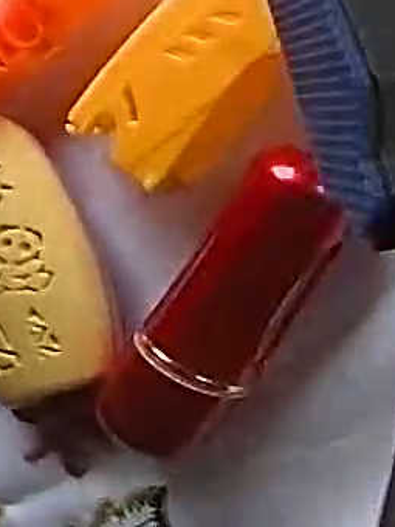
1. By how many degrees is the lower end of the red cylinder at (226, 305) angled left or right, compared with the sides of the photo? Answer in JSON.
{"direction": "left", "degrees": 36}
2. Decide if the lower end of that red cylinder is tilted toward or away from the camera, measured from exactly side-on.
away
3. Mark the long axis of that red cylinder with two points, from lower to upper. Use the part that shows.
(119, 441) and (323, 161)
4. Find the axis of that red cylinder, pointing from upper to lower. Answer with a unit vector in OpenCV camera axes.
[-0.51, 0.81, 0.28]
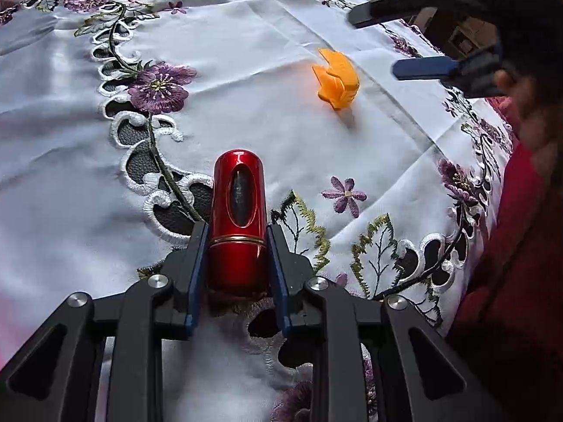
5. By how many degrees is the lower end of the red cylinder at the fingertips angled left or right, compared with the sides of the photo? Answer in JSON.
{"direction": "none", "degrees": 0}
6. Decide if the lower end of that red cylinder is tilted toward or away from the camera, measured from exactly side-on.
toward
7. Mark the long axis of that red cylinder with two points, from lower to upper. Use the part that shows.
(239, 298) and (238, 150)
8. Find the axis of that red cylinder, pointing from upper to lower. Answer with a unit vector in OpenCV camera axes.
[0.10, 0.87, -0.49]
